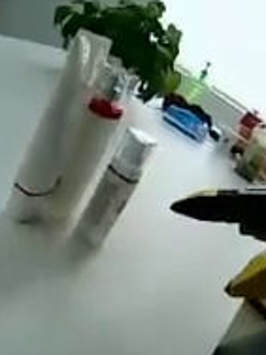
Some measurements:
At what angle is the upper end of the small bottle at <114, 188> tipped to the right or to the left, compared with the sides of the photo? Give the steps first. Ends: upper <144, 132>; lower <83, 244>
Result: right by 28°
